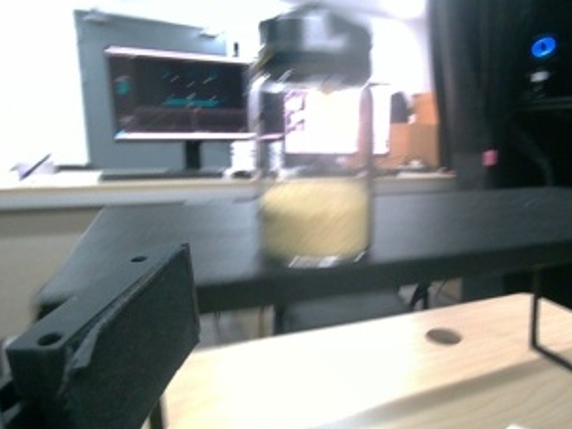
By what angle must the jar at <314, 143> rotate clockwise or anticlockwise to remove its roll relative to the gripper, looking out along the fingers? turn it anticlockwise by 1°
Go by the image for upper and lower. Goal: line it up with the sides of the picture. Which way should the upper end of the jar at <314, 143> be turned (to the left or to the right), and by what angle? 0°
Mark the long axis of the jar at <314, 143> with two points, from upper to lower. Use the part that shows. <315, 4> and <314, 266>
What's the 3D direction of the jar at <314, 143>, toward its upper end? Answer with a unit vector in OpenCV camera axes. [-0.01, -0.98, -0.20]
